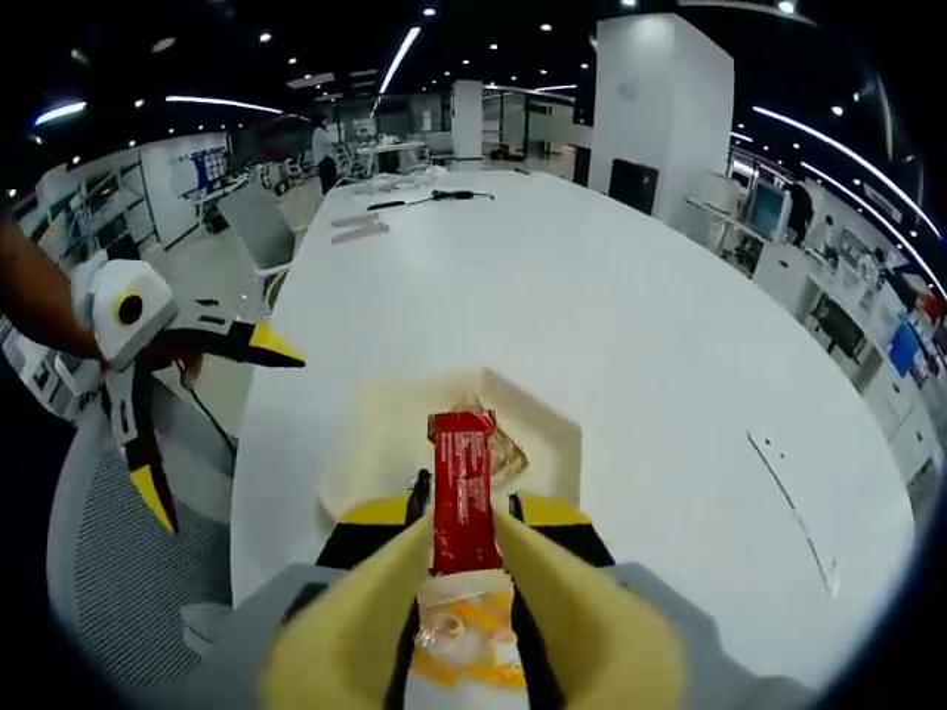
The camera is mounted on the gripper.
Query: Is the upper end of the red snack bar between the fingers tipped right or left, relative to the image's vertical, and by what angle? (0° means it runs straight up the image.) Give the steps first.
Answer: Ends: upper (460,411); lower (466,574)
Result: Left by 2°
